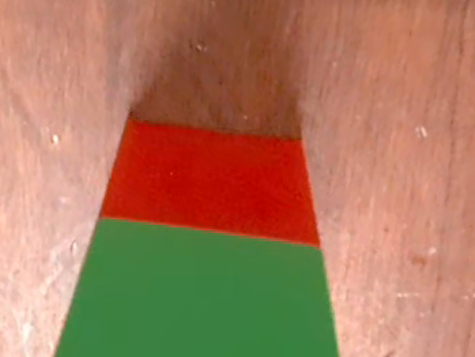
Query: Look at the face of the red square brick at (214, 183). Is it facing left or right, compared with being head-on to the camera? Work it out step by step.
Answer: Normal (right, down, forward): [0.13, -0.91, -0.39]
Result: right
